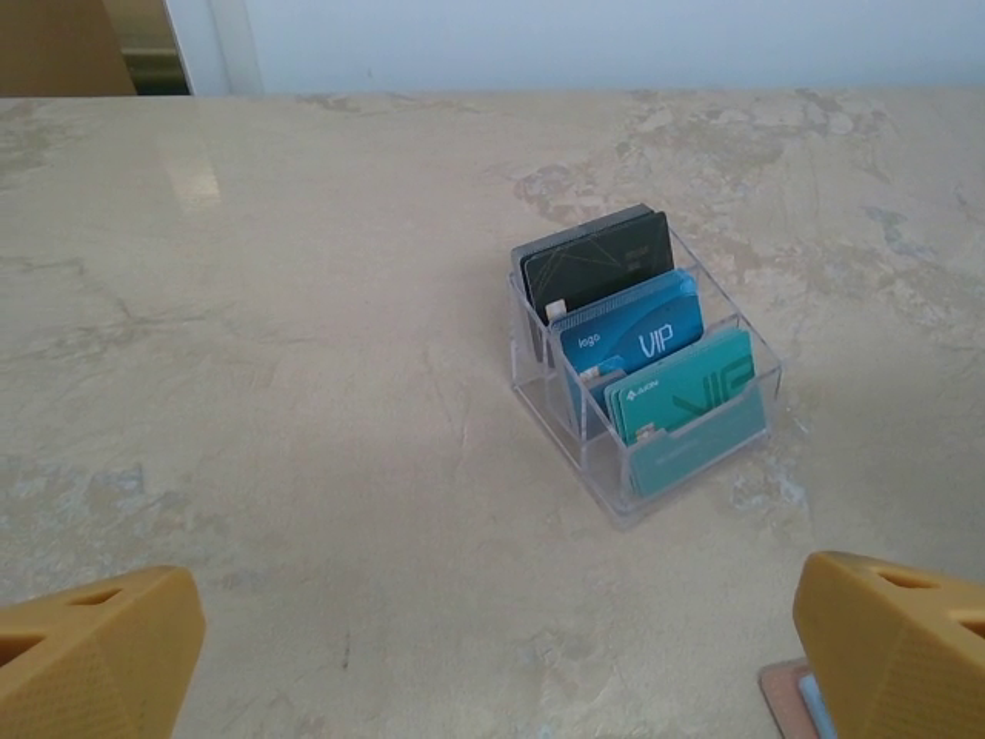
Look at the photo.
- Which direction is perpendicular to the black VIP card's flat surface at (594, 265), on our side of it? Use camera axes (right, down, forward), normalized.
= x=0.46, y=0.18, z=-0.87
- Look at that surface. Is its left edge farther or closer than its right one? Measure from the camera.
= closer
